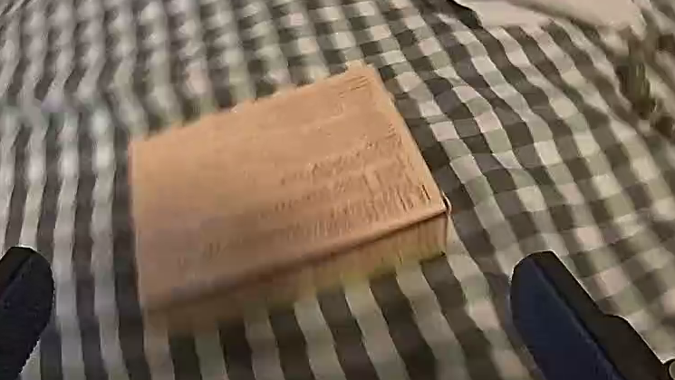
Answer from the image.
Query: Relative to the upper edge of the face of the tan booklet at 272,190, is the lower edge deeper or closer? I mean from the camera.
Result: closer
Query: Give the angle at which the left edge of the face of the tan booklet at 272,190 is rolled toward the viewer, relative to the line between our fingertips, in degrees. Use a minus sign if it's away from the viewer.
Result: -13
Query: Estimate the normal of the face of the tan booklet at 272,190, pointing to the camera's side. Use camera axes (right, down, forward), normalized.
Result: x=-0.13, y=-0.52, z=-0.84
